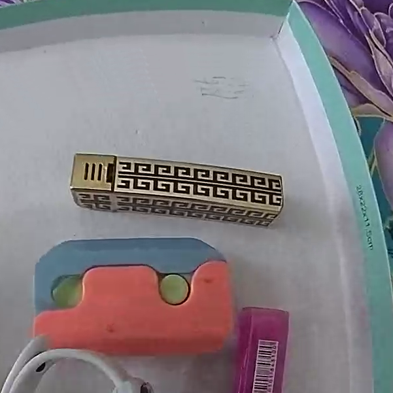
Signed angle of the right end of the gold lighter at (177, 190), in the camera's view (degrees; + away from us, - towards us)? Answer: 5
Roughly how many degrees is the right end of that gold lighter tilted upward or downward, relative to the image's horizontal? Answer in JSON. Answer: {"direction": "down", "degrees": 7}
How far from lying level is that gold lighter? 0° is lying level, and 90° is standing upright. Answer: 0°
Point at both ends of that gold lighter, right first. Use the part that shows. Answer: (283, 206) and (70, 179)
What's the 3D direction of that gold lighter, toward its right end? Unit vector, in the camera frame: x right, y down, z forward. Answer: (0.98, 0.12, 0.13)
